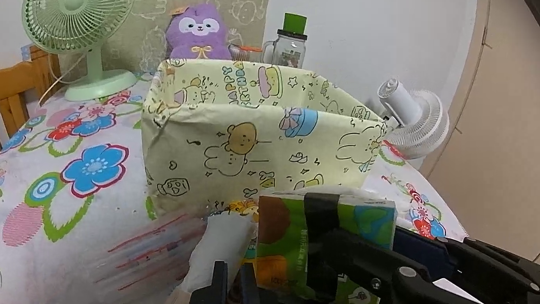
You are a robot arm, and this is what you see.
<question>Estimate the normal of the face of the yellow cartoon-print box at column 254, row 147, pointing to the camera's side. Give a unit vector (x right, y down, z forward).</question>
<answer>x=0.32, y=0.57, z=-0.75</answer>
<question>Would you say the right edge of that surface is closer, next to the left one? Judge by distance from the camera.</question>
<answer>nope</answer>
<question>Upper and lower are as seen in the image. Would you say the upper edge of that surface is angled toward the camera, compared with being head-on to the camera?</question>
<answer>yep</answer>
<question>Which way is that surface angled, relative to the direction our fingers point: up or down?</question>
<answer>down</answer>
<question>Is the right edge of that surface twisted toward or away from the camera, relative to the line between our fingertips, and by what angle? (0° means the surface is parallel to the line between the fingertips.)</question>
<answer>away by 12 degrees</answer>
